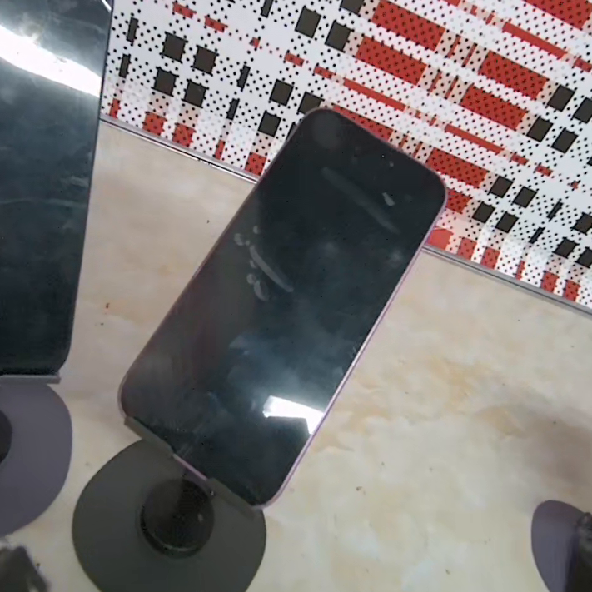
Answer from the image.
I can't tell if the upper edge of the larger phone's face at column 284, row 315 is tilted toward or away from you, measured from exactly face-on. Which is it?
away
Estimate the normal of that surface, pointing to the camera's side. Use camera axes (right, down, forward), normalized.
[0.04, -0.22, -0.98]
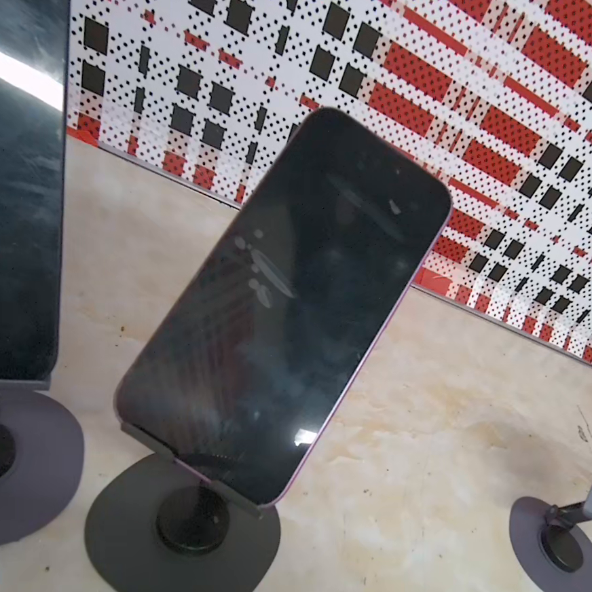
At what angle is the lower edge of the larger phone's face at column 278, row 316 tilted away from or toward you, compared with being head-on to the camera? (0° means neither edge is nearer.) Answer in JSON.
{"direction": "toward", "degrees": 16}
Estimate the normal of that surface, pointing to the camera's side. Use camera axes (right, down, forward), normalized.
[-0.01, -0.32, -0.95]
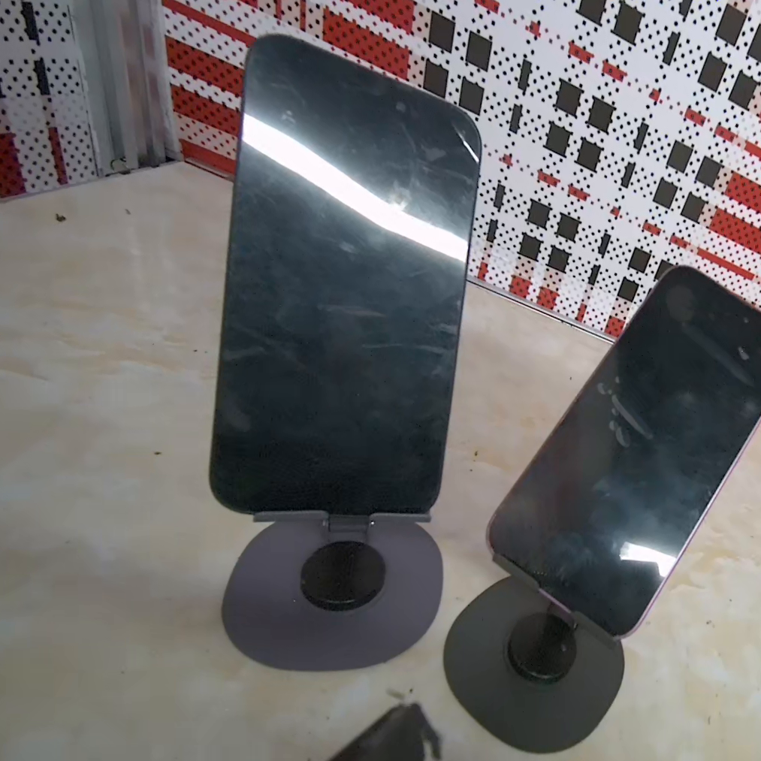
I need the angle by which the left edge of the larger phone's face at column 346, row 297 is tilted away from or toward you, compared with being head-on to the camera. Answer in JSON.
{"direction": "away", "degrees": 2}
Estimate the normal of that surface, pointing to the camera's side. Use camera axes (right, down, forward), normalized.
[0.01, 0.06, -1.00]
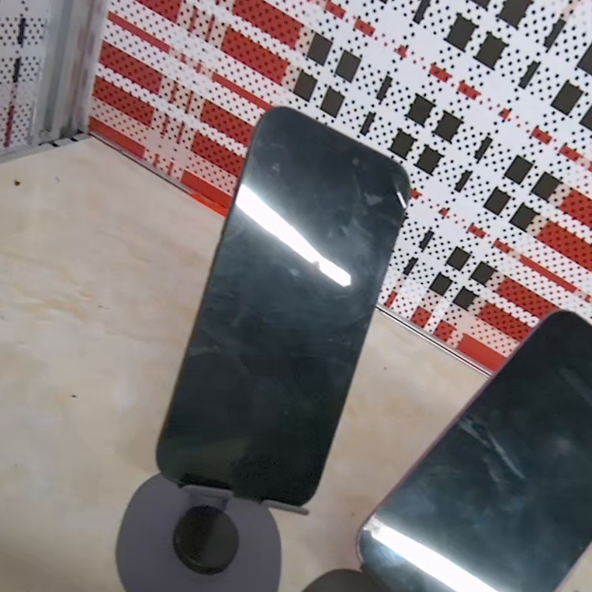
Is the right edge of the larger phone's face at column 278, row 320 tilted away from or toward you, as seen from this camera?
away
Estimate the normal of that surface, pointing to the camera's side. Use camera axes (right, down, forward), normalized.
[0.26, 0.05, -0.96]
